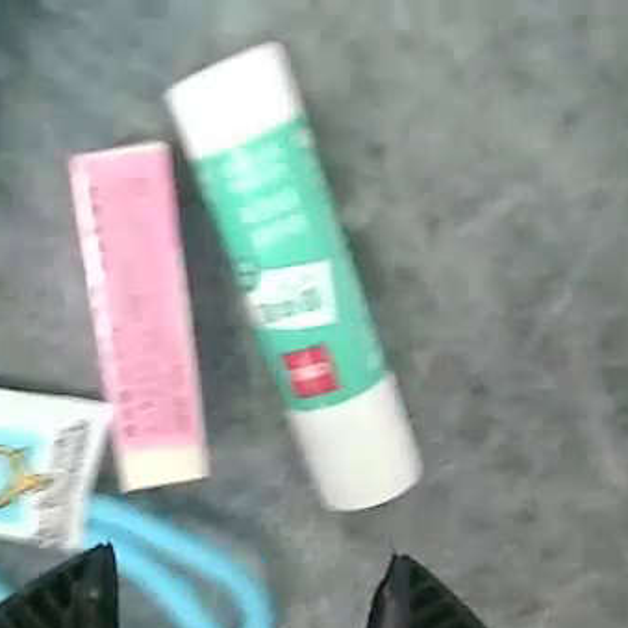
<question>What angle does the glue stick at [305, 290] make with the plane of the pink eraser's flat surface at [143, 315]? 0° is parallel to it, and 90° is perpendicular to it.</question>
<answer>1 deg</answer>
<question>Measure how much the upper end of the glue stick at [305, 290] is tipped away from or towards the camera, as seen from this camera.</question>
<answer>10 deg towards the camera</answer>
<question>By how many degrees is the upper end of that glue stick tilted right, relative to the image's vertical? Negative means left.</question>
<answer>-19</answer>
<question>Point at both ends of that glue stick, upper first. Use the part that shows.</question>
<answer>[223, 60] and [380, 503]</answer>
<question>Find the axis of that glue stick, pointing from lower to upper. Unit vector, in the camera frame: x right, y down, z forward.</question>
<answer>[-0.34, -0.92, -0.20]</answer>
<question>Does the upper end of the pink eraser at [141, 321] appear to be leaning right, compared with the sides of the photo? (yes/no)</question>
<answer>no</answer>
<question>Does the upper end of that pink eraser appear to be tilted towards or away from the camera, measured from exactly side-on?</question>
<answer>towards the camera</answer>
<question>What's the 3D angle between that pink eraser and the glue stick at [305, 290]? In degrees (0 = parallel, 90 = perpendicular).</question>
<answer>14 deg</answer>
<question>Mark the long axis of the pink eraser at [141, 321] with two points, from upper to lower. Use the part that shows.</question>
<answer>[113, 148] and [166, 483]</answer>
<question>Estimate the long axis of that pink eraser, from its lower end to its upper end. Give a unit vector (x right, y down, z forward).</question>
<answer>[-0.10, -0.98, -0.18]</answer>
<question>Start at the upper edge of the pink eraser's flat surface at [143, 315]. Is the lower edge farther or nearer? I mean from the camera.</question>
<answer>farther</answer>
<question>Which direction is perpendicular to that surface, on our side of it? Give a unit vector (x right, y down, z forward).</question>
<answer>[0.18, 0.15, -0.97]</answer>
